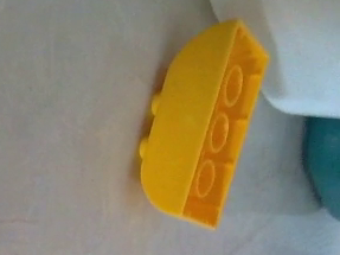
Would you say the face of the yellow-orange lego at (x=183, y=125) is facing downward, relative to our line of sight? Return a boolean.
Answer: False
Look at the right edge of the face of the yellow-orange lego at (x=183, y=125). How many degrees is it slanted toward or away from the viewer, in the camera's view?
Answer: Toward by 27 degrees.
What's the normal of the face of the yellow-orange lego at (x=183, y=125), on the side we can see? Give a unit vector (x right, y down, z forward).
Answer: (-0.46, -0.29, -0.84)
